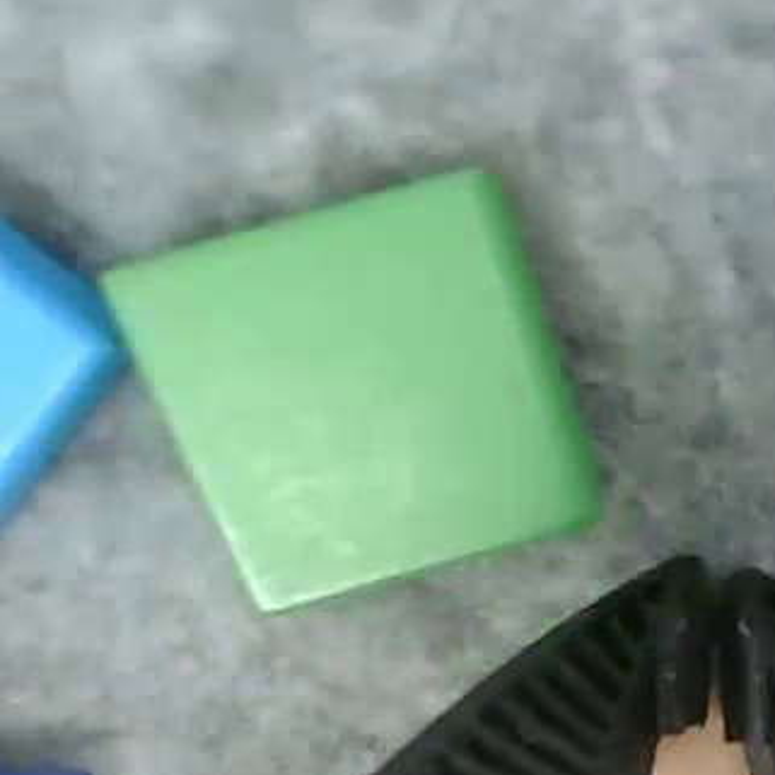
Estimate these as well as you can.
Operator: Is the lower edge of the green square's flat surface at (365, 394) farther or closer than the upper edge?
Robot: Farther.
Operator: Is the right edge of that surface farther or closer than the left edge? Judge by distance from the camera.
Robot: Closer.
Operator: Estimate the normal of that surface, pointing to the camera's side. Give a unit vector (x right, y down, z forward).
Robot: x=-0.26, y=0.23, z=-0.94
